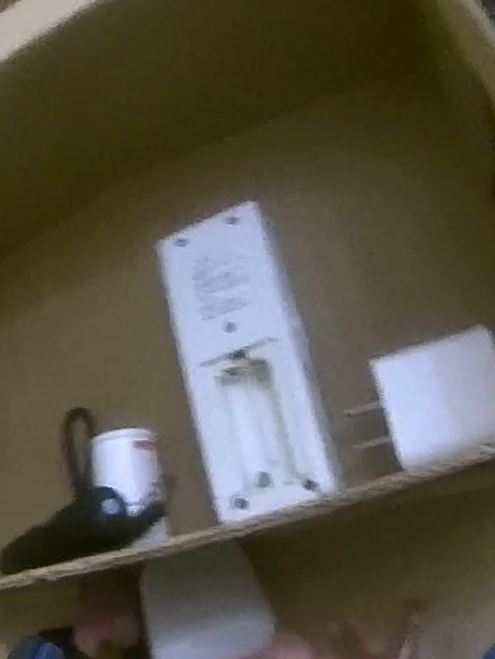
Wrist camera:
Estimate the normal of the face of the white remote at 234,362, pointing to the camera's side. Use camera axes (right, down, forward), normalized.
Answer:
(-0.36, -0.26, -0.89)
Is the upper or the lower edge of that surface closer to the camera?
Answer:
Lower
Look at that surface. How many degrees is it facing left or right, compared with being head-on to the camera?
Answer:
23 degrees left
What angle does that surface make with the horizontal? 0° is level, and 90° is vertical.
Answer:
20 degrees
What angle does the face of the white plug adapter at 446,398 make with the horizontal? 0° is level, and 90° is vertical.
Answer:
18 degrees
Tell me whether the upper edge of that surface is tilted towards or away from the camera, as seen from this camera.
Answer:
Away
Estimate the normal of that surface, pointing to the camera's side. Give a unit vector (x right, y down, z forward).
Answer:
(-0.39, -0.29, -0.87)
